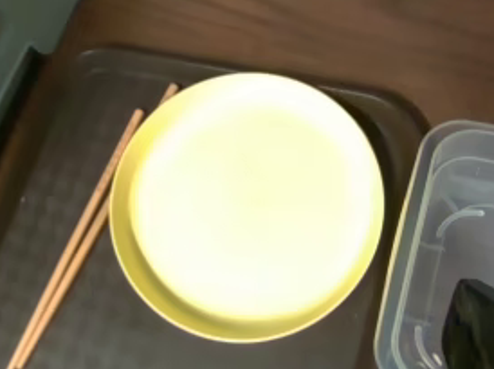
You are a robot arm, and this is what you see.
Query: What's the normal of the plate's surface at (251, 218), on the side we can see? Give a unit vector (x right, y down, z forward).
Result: (-0.19, -0.29, -0.94)
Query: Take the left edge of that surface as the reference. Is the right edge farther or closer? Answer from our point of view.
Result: closer
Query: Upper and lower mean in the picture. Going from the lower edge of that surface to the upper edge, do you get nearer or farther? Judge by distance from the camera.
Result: farther
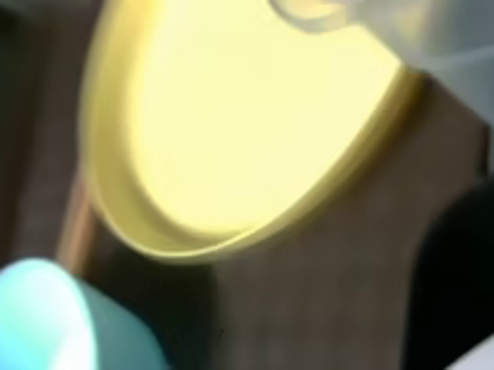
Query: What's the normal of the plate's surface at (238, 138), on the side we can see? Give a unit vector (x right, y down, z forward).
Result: (-0.68, -0.35, -0.65)
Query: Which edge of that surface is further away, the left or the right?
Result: left
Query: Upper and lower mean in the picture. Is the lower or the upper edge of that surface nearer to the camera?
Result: lower
